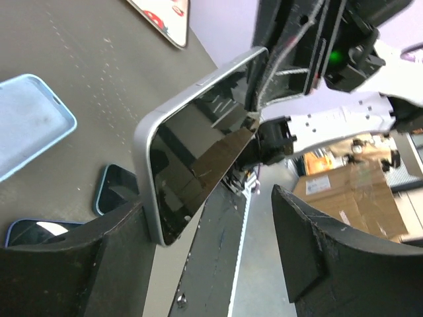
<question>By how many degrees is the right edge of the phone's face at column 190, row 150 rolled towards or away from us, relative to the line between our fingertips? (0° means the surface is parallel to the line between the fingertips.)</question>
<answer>Away from us by 67 deg.</answer>
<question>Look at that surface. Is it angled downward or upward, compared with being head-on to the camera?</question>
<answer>Downward.</answer>
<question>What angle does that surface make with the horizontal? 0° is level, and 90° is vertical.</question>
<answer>37 deg.</answer>
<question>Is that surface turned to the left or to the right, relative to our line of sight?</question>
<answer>To the right.</answer>
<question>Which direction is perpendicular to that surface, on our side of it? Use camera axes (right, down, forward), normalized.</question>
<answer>x=0.91, y=0.25, z=-0.33</answer>
